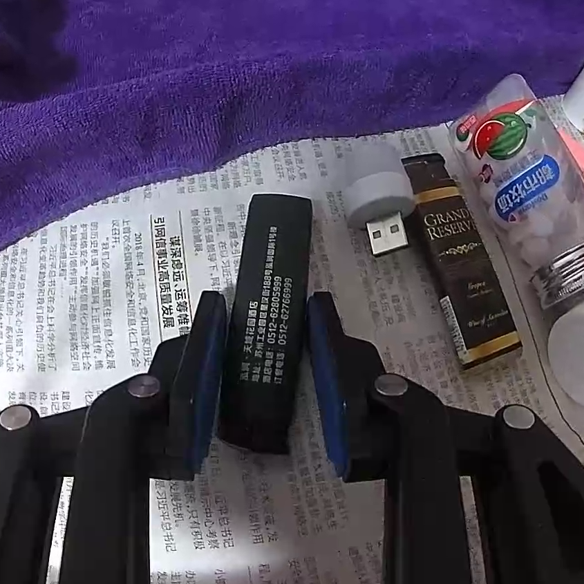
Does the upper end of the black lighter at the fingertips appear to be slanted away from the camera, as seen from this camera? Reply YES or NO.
YES
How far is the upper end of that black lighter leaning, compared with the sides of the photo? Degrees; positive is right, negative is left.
7
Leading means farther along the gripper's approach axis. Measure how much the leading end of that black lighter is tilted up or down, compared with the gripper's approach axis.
44° up
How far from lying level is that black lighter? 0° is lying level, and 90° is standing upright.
2°
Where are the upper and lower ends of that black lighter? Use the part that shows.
(282, 194) and (252, 452)
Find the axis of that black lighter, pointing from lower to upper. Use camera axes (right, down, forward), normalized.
[0.09, -0.94, 0.32]
